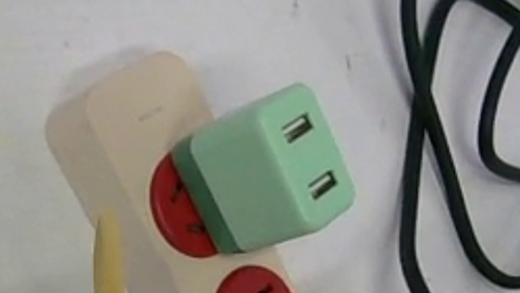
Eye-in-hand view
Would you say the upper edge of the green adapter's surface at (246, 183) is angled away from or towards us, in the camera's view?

Towards.

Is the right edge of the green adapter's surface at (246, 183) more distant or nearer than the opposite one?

Nearer.

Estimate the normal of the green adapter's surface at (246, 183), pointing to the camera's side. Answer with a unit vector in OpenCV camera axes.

[-0.62, 0.35, -0.70]

